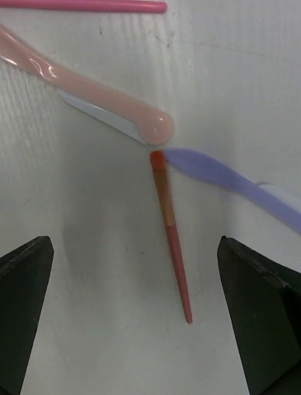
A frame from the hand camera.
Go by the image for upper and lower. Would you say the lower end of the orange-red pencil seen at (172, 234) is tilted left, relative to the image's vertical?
No
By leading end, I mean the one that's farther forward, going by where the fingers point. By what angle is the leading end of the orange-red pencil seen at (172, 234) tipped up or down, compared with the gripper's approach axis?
Up by 63 degrees
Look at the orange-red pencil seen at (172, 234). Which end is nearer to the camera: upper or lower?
Upper
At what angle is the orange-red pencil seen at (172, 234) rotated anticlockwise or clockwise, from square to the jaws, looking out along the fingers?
Anticlockwise by 13 degrees
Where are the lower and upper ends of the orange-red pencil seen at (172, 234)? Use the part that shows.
(190, 323) and (155, 150)
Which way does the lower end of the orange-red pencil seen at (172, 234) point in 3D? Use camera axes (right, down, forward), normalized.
[0.20, 0.90, 0.38]
